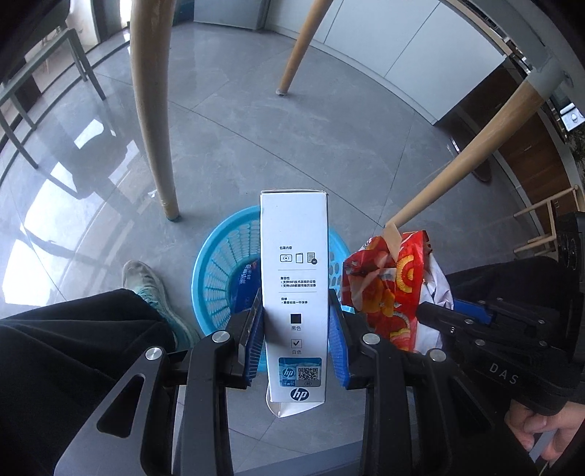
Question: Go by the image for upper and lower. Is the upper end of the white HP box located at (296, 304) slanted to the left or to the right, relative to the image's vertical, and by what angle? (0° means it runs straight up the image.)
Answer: 1° left

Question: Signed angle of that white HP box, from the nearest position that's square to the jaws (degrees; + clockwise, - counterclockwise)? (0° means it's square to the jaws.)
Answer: -1

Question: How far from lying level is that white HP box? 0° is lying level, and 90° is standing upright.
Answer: 15°

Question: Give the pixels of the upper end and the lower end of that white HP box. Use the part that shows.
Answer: (295, 189) and (297, 417)

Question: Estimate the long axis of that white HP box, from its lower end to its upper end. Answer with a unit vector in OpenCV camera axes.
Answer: [-0.01, -1.00, 0.00]

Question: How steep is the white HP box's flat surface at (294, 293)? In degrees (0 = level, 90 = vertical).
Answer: 22°

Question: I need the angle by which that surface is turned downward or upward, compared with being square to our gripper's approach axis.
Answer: 14° up

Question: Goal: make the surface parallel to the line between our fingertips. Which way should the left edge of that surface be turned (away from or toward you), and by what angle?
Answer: Turn it 3° toward me

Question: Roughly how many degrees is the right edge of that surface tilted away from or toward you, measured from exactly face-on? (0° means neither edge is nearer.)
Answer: 2° toward

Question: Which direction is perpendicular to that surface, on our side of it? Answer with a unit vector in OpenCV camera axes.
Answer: [-0.05, 0.00, -1.00]

